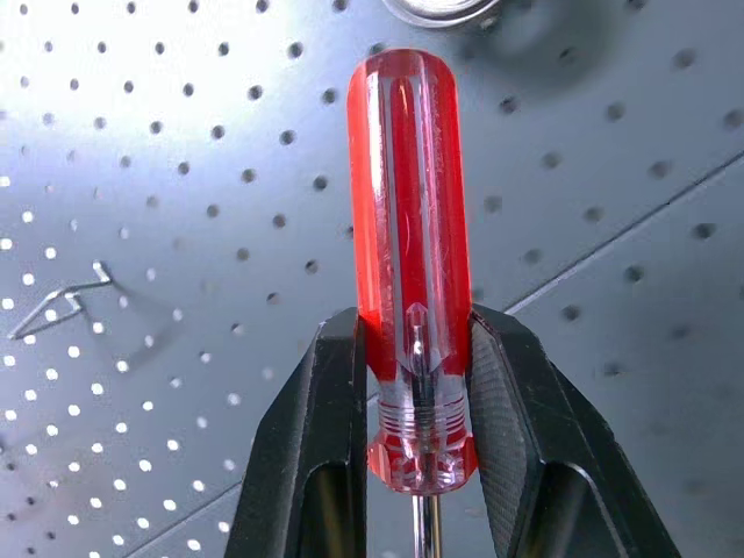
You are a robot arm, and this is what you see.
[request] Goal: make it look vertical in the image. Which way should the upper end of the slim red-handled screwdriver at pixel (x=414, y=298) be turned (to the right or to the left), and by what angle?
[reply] turn it 4 degrees right
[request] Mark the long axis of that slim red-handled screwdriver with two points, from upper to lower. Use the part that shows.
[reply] (x=395, y=50) and (x=433, y=557)
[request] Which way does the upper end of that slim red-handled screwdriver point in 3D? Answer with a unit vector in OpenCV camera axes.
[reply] [-0.08, -1.00, -0.03]
